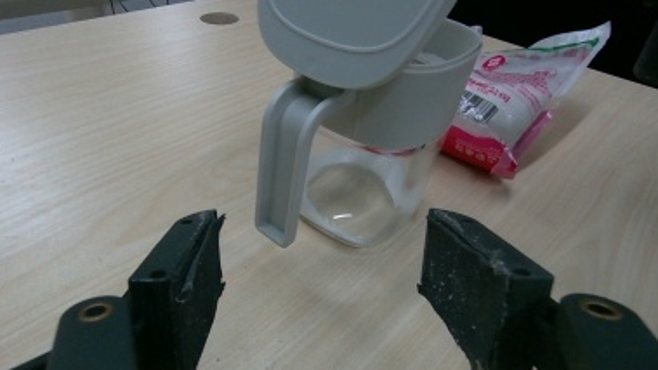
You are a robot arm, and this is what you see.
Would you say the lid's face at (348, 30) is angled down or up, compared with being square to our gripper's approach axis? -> Down
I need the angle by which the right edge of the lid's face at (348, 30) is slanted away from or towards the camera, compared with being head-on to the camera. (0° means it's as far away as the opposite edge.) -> 30° towards
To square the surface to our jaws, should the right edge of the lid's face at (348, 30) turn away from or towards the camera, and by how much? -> Turn it 37° away from the camera
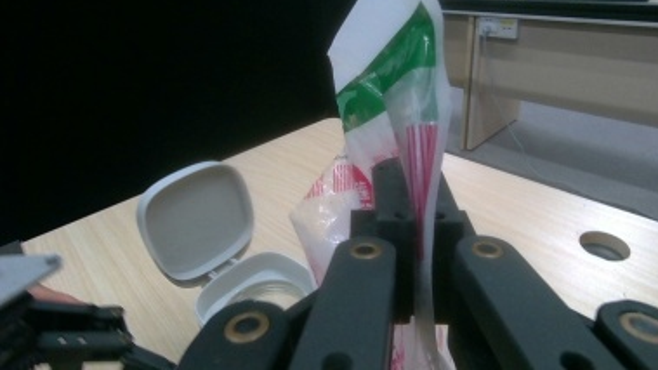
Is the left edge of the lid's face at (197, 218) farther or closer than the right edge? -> Closer
